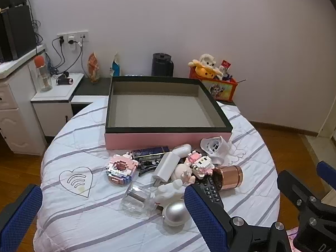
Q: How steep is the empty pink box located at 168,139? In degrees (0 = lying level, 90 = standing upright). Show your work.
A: Ends: right 230,134; left 105,144
Axis, left to right (right, down, forward): (0.98, -0.06, 0.20)
Up: (0.17, -0.75, -0.64)
Result: 5 degrees.
